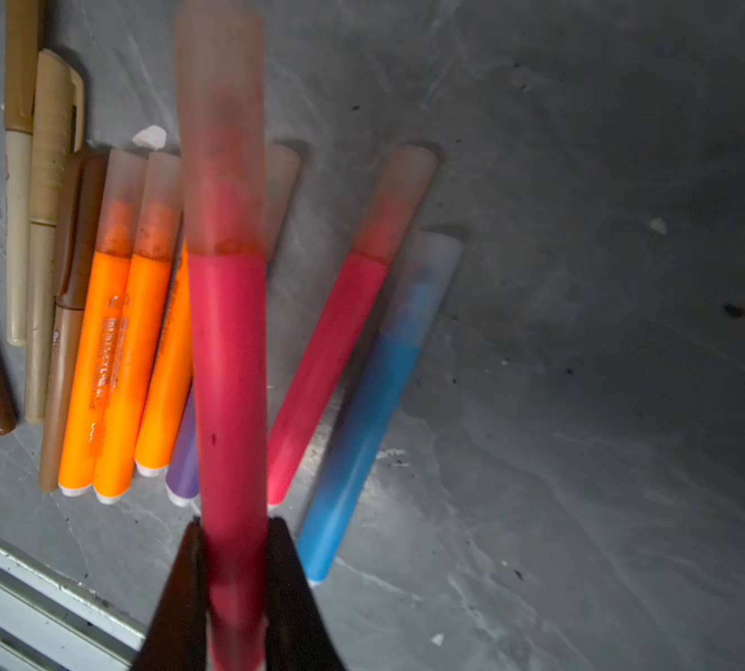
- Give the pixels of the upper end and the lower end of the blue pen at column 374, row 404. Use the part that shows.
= column 445, row 234 and column 301, row 579
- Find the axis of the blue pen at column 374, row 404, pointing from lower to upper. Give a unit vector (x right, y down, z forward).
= [0.38, -0.92, -0.06]
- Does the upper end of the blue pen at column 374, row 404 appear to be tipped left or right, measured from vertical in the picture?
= Right
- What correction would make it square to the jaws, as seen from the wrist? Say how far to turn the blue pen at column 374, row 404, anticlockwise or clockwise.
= Turn it 21 degrees anticlockwise
